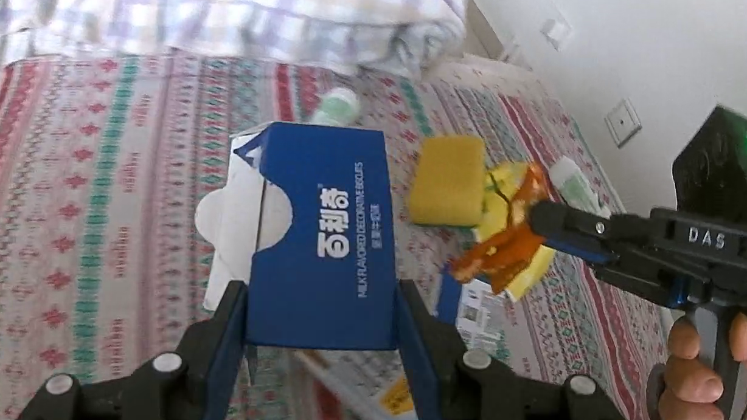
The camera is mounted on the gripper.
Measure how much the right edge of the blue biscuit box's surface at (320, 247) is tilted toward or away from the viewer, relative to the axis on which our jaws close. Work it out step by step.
Normal (right, down, forward): (0.16, -0.47, -0.87)
Line between the fingertips: (0.99, 0.00, 0.15)
Result: Away by 1°.
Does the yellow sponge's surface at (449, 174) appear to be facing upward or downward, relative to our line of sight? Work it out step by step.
Normal (right, down, forward): (-0.21, -0.62, -0.76)
Result: Up.
